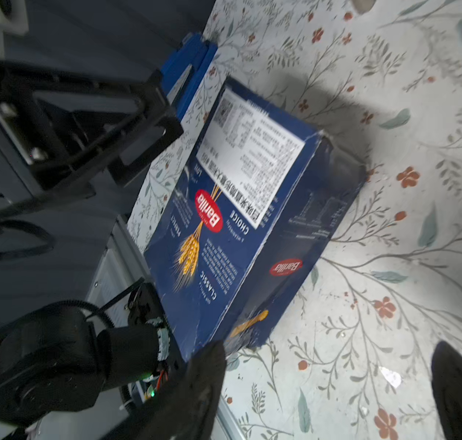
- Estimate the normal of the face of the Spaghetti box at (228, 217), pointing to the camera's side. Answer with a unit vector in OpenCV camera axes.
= x=-0.80, y=-0.12, z=-0.58
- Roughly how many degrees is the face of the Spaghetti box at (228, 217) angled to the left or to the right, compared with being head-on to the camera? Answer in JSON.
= {"direction": "left", "degrees": 54}
